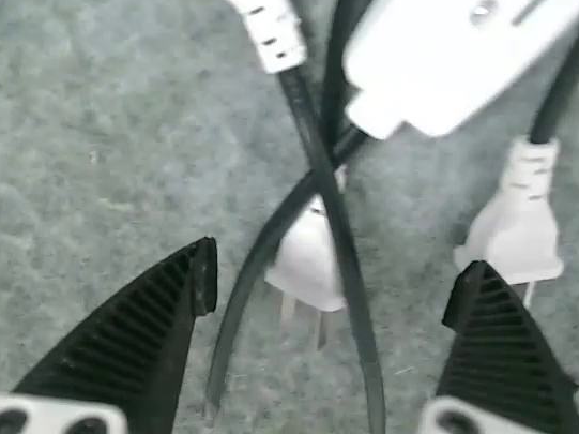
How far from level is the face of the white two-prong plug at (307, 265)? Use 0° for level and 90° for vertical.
6°

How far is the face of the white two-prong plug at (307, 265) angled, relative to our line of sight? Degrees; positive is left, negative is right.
6

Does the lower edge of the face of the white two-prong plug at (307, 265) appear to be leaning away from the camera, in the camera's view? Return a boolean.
true

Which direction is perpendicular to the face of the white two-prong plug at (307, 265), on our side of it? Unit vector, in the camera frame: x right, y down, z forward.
[-0.11, 0.55, -0.83]

